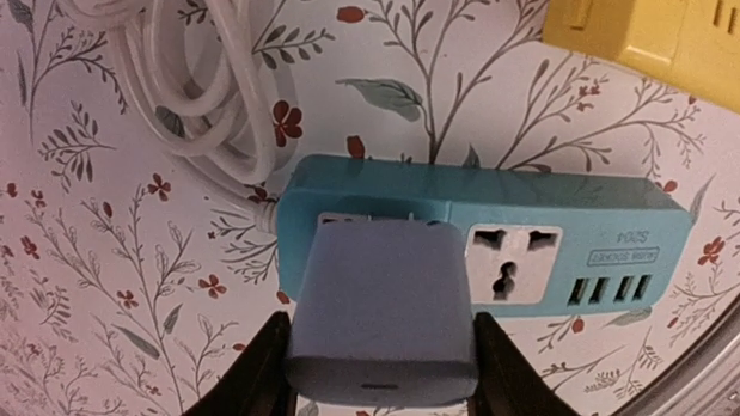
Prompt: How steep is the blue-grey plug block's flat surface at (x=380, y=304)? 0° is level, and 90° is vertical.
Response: 79°

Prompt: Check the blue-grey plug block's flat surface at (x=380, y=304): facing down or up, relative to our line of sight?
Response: Up

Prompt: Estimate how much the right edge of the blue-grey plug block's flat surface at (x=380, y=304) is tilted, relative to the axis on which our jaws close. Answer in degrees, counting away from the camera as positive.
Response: 1

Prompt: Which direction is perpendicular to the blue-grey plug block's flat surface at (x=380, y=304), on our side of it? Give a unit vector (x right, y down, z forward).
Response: x=0.00, y=-0.78, z=-0.62

